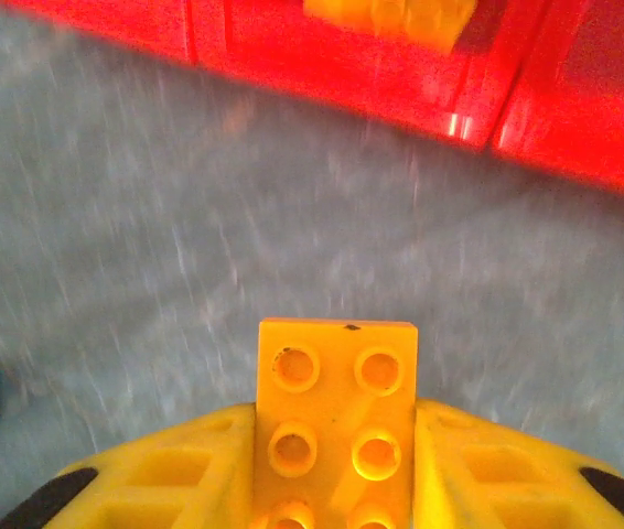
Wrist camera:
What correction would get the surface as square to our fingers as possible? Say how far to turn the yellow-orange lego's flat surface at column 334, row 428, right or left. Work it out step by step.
Normal (right, down, forward): x=-0.10, y=-0.09, z=-0.99
Fingers: x=0.05, y=-0.44, z=0.89
Result: turn it 3 degrees right

